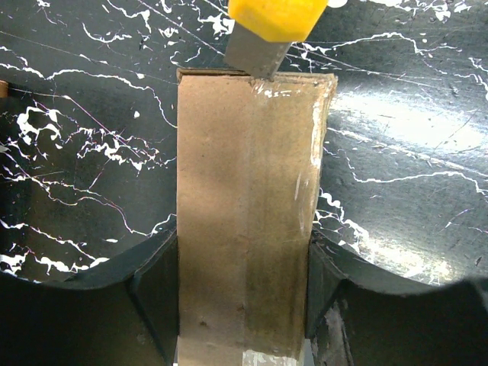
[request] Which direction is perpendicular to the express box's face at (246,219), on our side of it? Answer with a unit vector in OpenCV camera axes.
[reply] (-0.09, 0.18, -0.98)
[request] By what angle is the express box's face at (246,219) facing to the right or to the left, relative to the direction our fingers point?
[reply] 7° left
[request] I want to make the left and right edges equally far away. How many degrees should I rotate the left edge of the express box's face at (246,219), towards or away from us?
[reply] turn it 5° towards us
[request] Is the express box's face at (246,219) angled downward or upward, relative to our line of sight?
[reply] down
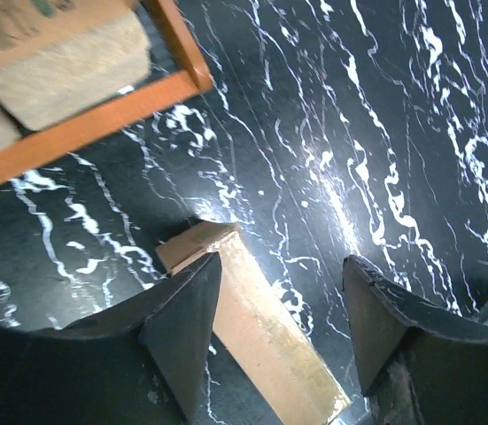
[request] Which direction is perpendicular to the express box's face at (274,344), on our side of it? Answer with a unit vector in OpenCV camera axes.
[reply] (0.26, 0.06, -0.96)
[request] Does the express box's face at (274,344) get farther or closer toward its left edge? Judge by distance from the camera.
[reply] closer
